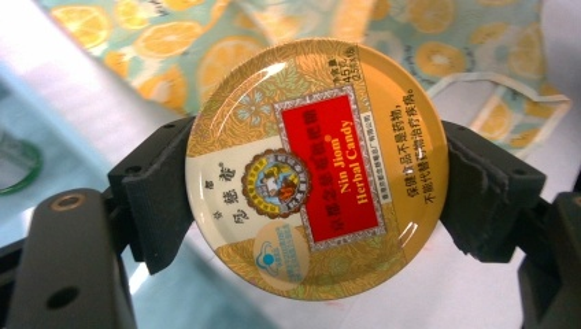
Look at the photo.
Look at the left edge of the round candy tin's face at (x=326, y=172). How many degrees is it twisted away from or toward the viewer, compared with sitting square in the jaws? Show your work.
Normal (right, down, forward): (0.04, 0.06, -1.00)
Line between the fingertips: (1.00, 0.00, 0.00)
Result: Toward by 2 deg.
